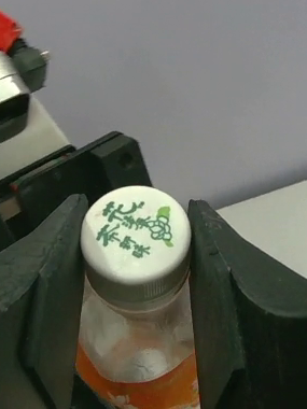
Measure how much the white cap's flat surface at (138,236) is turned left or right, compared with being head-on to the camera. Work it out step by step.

Normal (right, down, forward): (-0.03, -0.54, -0.84)
Result: 4° left

